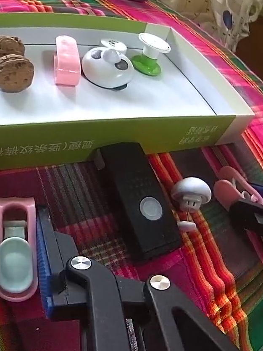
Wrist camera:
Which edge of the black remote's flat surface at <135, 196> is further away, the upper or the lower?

upper

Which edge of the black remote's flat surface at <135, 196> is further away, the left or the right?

right

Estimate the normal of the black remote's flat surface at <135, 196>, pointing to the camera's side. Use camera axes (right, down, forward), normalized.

(0.38, -0.56, -0.74)

